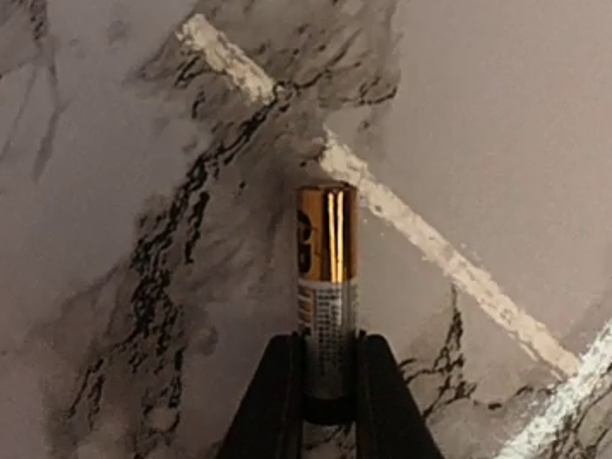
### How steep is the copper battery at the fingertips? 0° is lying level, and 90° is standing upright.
0°

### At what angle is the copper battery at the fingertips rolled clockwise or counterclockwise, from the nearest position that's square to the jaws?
1° counterclockwise

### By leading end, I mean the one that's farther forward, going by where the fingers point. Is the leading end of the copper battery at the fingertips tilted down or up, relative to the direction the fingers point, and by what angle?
58° up

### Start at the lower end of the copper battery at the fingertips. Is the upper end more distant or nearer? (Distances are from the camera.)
Nearer

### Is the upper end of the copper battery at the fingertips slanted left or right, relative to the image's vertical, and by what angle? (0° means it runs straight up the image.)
2° left

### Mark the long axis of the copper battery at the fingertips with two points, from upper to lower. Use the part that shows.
(323, 184) and (330, 423)

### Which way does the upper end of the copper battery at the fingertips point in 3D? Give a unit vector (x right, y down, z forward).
[-0.03, -0.99, -0.15]

